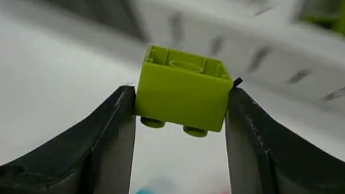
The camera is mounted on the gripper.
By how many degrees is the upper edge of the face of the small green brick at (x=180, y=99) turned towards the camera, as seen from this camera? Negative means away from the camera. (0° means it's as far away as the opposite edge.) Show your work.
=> Normal (right, down, forward): [-0.06, 0.34, -0.94]
Result: 20
